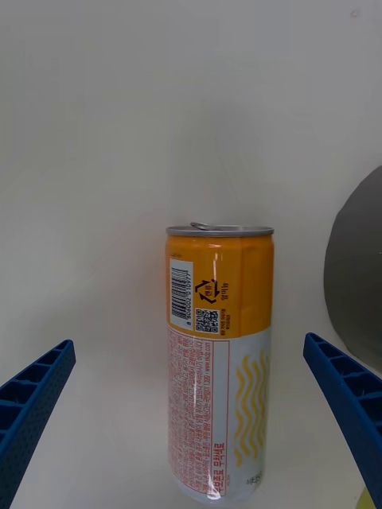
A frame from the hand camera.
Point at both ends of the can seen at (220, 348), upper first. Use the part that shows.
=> (226, 224) and (212, 504)
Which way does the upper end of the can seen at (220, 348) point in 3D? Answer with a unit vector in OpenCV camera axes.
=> x=0.03, y=-0.99, z=-0.14
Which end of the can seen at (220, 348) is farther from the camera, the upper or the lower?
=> The lower end.
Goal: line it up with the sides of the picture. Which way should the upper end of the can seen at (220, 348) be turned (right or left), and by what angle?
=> Turn it left by 3 degrees.
